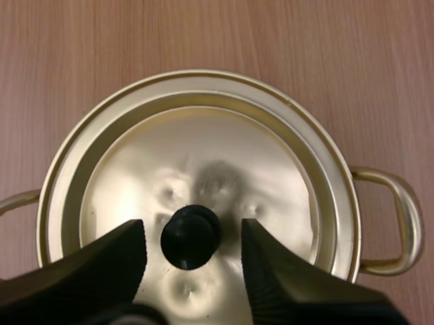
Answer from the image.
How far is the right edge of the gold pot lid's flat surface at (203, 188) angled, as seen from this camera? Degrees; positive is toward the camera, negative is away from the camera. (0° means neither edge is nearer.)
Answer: 8
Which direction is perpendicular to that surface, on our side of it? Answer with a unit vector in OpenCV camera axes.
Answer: (-0.09, -0.10, -0.99)
